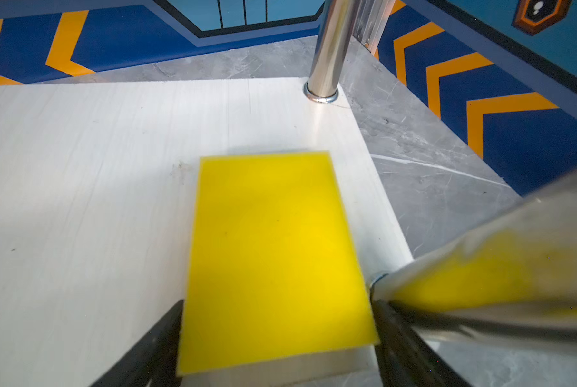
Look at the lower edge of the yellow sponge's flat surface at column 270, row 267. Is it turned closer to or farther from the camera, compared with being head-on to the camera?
Closer to the camera.

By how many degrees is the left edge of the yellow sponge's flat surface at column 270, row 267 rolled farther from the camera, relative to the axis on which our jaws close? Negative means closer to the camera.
-4

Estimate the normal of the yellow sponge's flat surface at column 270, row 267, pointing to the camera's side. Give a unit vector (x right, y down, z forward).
x=0.09, y=-0.50, z=-0.86

